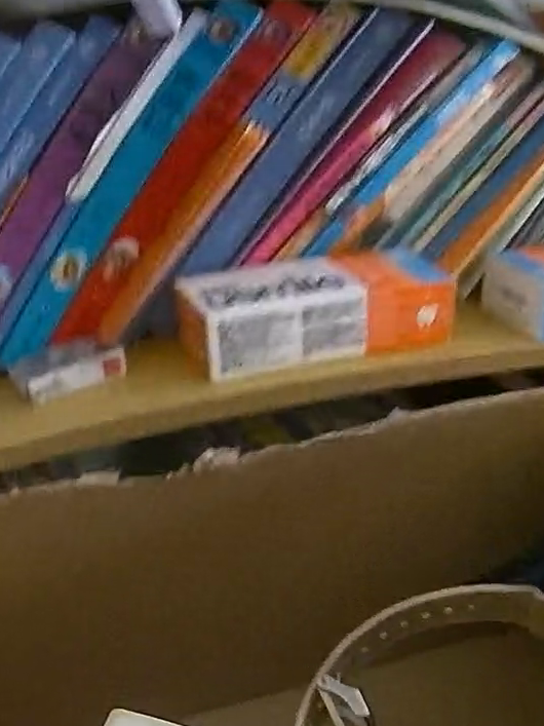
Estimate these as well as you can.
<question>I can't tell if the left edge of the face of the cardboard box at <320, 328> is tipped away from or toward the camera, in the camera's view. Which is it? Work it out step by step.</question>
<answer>Normal (right, down, forward): [0.39, 0.28, -0.88]
Result: toward the camera</answer>
